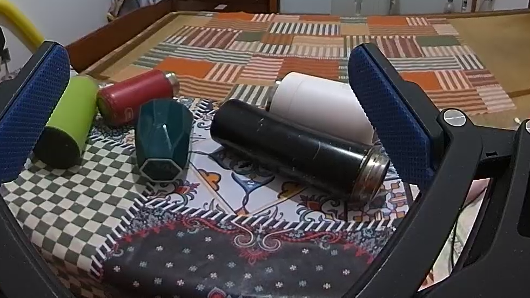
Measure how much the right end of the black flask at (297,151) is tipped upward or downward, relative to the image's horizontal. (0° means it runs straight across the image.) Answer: 22 degrees downward.
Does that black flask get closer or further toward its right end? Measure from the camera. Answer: Closer.
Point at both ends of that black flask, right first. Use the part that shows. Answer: (382,182) and (214,113)
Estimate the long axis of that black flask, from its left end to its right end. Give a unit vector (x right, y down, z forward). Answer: x=0.80, y=0.41, z=-0.44
